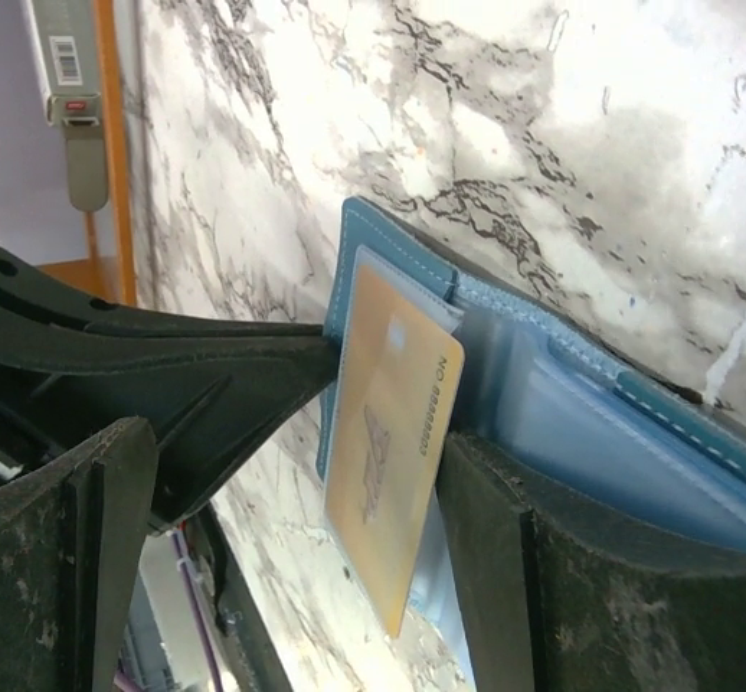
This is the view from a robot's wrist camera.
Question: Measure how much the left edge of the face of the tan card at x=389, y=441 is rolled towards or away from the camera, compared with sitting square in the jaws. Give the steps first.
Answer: Normal (right, down, forward): (-0.90, 0.07, -0.44)
Line between the fingertips: (1.00, -0.01, 0.09)
Result: Away from the camera by 69°.

